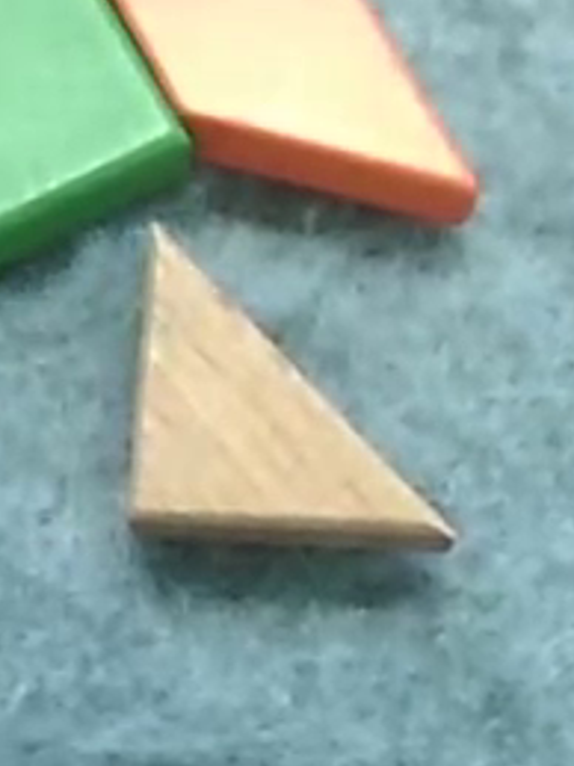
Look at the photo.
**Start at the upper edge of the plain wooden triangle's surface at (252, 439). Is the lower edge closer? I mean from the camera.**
yes

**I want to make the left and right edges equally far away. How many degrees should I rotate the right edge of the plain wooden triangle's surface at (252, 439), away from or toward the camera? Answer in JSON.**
{"turn": "toward", "degrees": 1}

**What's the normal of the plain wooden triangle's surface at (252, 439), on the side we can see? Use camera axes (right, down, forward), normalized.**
(0.04, -0.40, -0.92)

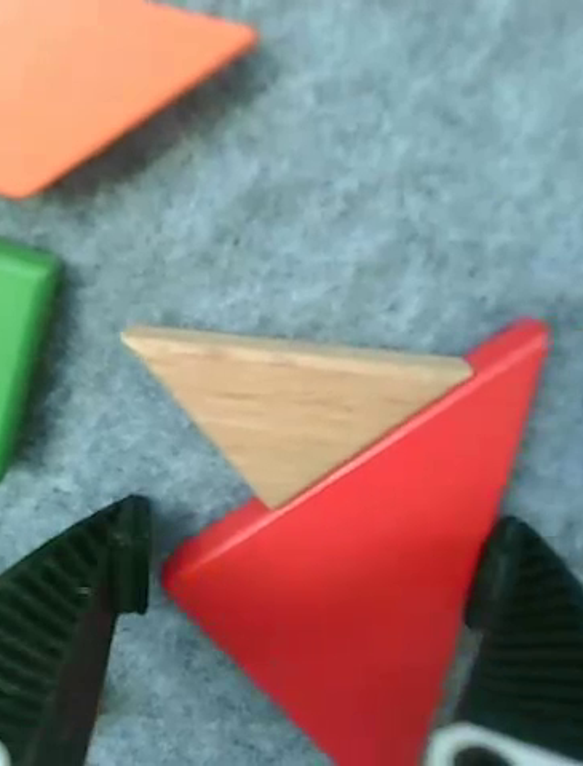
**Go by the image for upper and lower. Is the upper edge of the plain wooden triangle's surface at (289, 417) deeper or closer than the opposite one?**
closer

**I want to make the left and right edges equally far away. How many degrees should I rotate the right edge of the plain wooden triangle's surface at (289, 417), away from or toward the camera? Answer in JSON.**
{"turn": "toward", "degrees": 3}

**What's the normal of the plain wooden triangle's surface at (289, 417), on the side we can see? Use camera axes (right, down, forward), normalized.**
(0.06, 0.38, -0.92)

